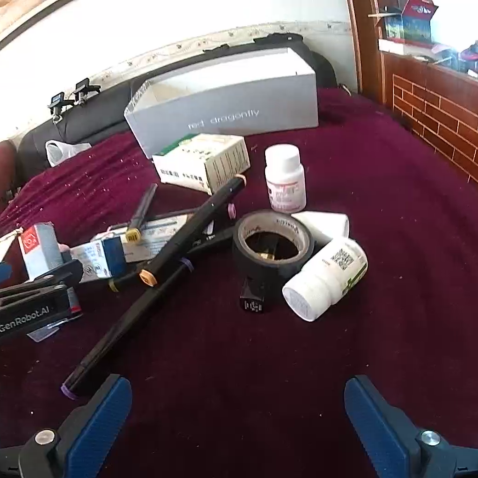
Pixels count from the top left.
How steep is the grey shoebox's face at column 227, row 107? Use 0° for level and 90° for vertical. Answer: 81°
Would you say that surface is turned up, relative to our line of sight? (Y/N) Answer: N
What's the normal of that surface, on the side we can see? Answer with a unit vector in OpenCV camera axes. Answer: x=0.03, y=0.77, z=-0.63
